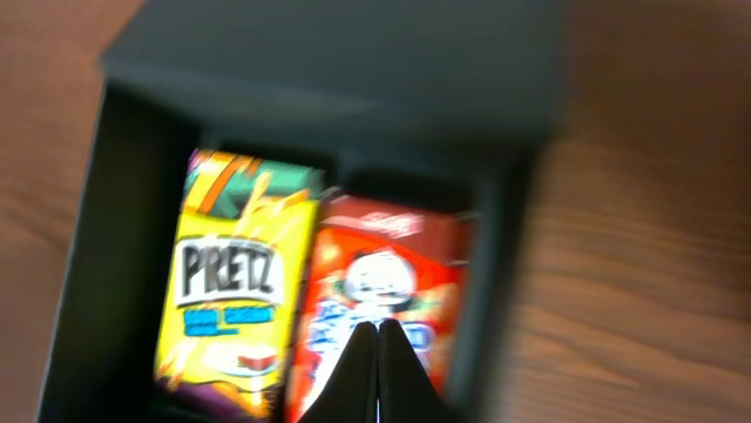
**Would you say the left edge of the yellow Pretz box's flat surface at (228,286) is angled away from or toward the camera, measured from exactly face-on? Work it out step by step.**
Normal (right, down, forward): x=-0.15, y=-0.08, z=-0.99
Result: Away from the camera

